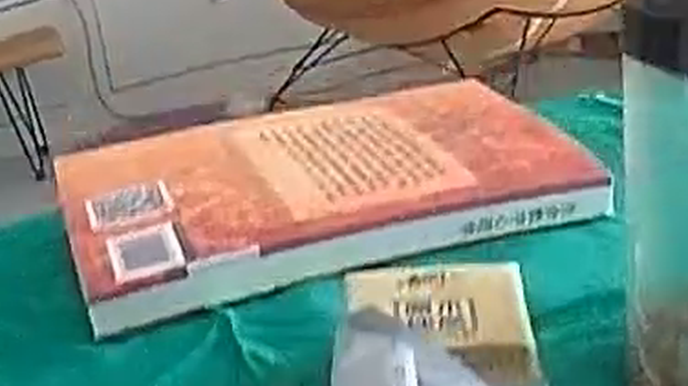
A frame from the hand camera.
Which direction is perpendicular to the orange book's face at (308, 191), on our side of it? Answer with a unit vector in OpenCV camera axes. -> (-0.10, -0.91, -0.40)
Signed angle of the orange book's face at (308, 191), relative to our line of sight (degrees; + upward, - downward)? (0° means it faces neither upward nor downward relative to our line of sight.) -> 67
